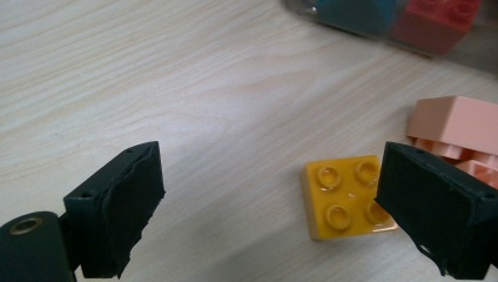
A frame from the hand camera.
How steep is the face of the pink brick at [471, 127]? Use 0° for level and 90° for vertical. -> 25 degrees
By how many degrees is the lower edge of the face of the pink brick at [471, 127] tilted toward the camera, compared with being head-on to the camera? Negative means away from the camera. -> -1
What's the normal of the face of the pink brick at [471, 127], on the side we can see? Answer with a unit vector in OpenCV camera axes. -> x=-0.20, y=0.05, z=-0.98
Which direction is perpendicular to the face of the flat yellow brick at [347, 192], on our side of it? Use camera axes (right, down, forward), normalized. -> x=-0.02, y=-0.25, z=-0.97
